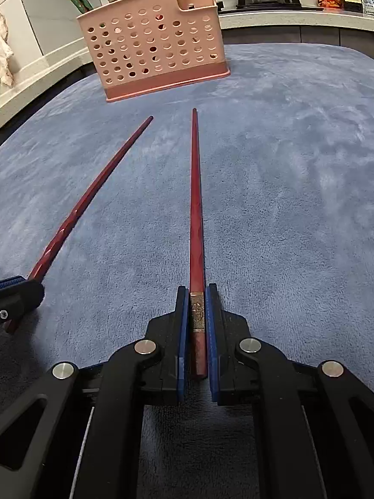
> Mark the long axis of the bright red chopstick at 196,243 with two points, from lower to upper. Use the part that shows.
198,377 and 194,109
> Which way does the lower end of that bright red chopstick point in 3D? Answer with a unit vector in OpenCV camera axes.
[-0.01, 0.81, -0.59]
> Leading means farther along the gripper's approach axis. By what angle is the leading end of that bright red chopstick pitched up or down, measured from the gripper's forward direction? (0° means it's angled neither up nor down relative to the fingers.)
35 degrees up
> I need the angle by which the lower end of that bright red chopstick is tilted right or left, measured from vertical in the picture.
1 degree right
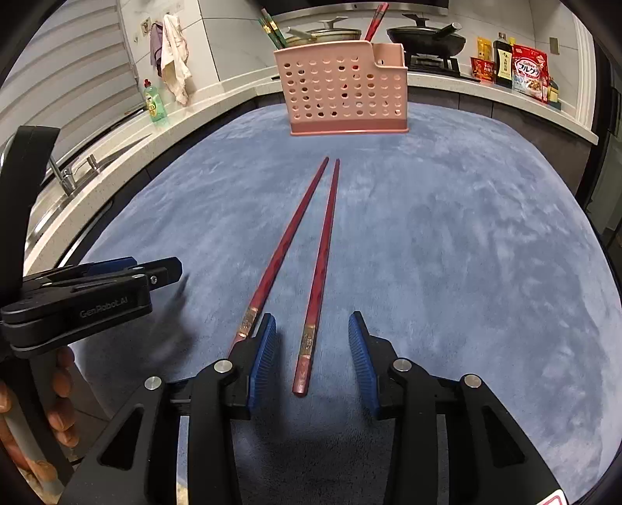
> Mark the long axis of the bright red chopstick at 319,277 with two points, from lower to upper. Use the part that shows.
298,396 and 338,159
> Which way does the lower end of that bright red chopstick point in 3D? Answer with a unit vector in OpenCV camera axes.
[-0.15, 0.74, -0.66]
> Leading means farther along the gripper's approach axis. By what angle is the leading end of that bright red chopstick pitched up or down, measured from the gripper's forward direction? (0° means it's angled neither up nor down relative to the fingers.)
35 degrees up
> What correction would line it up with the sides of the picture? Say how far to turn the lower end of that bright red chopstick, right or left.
turn it 10 degrees right
